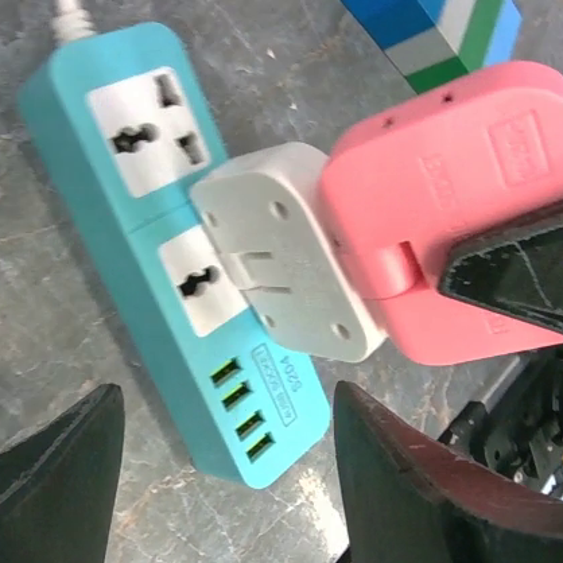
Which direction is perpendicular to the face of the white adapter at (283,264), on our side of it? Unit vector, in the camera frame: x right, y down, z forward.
(-0.68, 0.54, -0.50)
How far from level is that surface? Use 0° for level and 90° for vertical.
84°
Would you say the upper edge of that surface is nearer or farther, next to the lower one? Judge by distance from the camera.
nearer
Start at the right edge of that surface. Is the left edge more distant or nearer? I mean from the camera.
more distant
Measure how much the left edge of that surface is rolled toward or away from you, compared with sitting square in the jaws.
46° away from me
